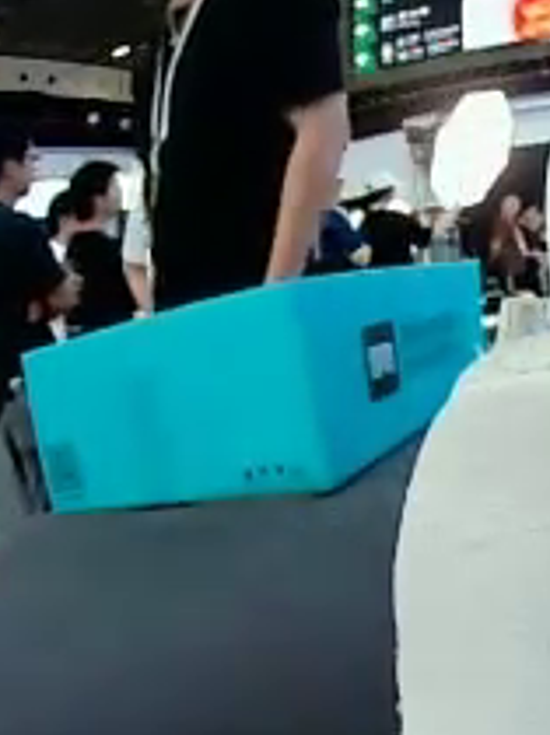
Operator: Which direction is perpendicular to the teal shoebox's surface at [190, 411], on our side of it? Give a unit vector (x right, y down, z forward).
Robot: x=-0.53, y=0.18, z=-0.83
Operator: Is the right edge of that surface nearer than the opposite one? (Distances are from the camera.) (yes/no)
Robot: yes
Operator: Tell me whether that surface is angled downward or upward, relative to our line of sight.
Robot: down
